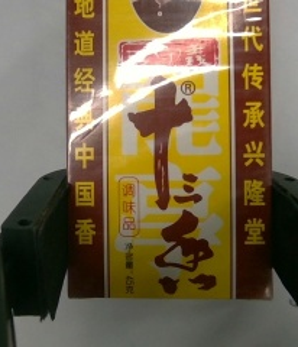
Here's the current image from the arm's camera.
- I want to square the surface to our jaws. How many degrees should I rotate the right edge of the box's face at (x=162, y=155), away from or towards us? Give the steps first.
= Normal (right, down, forward): (-0.06, 0.01, -1.00)
Line between the fingertips: (1.00, 0.00, 0.05)
Result: turn it away from us by 6°
